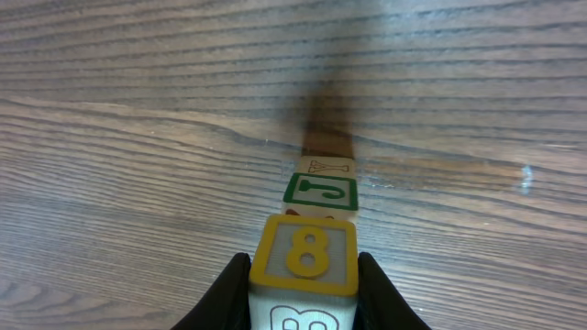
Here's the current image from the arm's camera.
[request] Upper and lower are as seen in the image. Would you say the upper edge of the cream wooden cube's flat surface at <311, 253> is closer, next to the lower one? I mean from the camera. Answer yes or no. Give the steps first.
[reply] Normal (right, down, forward): [0.02, -0.80, -0.60]
Result: no
